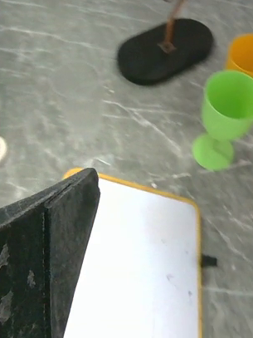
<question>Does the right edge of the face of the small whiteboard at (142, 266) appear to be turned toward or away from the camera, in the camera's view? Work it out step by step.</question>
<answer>Normal (right, down, forward): (0.51, -0.31, -0.80)
Result: Away.</answer>
